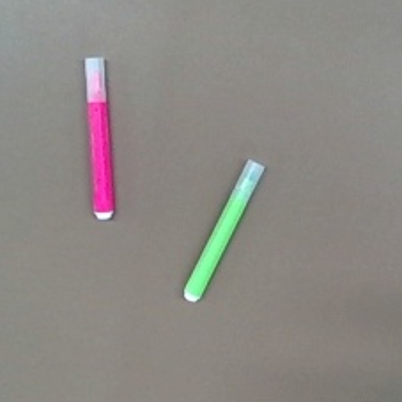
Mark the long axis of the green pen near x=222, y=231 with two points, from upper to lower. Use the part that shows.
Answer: x=256, y=162 and x=189, y=301
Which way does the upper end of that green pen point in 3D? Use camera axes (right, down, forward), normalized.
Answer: x=0.43, y=-0.90, z=-0.10
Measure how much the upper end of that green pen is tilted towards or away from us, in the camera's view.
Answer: 7 degrees towards us
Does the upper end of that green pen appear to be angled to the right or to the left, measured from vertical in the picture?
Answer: to the right
